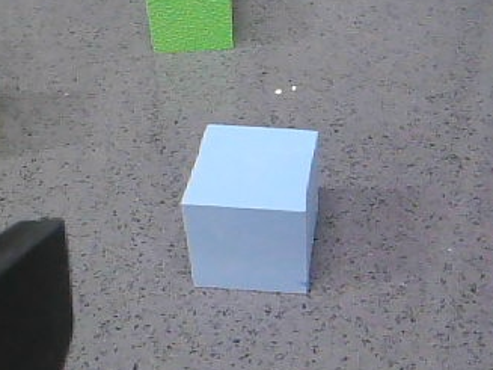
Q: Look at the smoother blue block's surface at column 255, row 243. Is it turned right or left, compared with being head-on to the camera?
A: left
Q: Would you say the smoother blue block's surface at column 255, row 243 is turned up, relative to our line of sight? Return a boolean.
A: false
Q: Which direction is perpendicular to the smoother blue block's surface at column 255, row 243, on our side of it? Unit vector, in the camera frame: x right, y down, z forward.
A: x=-0.17, y=0.69, z=-0.70
